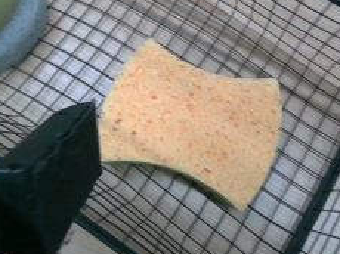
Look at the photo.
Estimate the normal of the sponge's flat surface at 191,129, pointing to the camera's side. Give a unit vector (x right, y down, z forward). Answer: [-0.03, -0.23, -0.97]
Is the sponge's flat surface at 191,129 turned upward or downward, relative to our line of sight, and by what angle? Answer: 13° up
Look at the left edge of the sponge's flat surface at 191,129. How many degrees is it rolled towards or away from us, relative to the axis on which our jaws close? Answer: 3° towards
